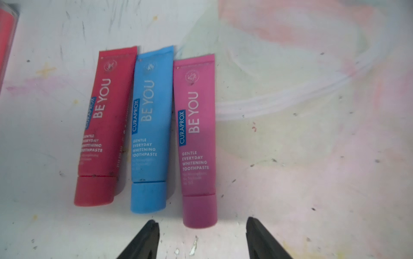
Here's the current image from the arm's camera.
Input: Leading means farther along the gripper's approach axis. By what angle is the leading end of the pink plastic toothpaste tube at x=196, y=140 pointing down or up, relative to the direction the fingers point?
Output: up by 47°
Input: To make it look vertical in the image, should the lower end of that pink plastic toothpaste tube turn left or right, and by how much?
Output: turn it left by 2°
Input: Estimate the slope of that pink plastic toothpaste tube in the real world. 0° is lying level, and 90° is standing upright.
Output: 8°
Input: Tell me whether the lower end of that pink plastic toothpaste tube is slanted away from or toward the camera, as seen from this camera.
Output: toward
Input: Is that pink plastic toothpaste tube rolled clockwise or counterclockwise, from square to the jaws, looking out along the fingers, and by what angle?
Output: counterclockwise by 3°
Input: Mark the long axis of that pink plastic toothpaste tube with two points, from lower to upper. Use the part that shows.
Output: x=199, y=228 and x=193, y=55
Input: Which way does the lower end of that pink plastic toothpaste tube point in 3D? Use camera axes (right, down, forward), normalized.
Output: (0.05, 0.94, -0.33)
